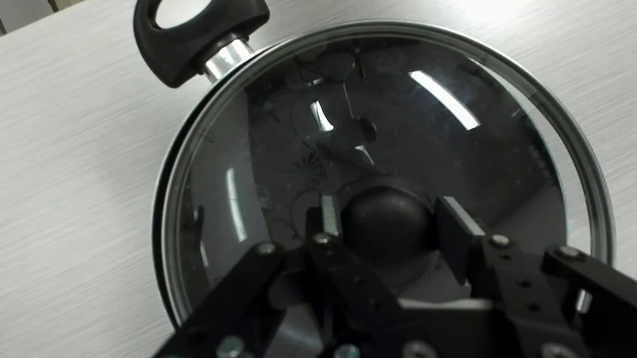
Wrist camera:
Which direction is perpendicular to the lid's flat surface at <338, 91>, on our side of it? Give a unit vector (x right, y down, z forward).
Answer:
[-0.03, -0.04, -1.00]
